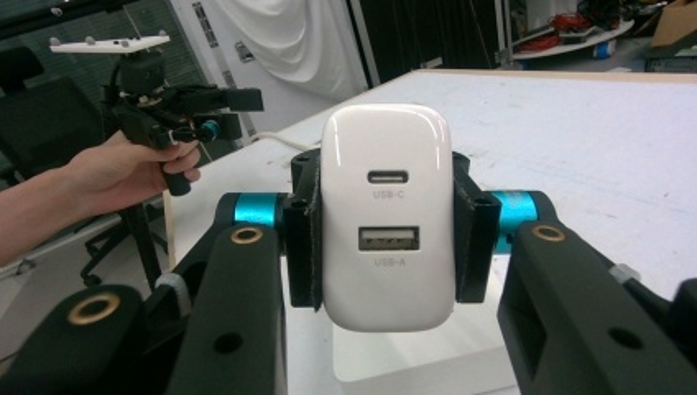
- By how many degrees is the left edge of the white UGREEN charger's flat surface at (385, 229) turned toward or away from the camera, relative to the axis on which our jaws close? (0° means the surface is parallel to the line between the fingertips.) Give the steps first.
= Normal (right, down, forward): [-0.08, 0.00, -1.00]
Line between the fingertips: [1.00, 0.01, 0.01]
Result: Away from the camera by 5°
